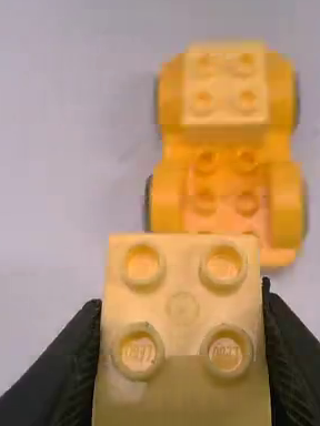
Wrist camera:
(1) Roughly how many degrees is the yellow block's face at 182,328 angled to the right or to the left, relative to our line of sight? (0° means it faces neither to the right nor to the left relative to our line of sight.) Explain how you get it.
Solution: Normal (right, down, forward): x=-0.06, y=-0.34, z=-0.94
Result: 1 degree left
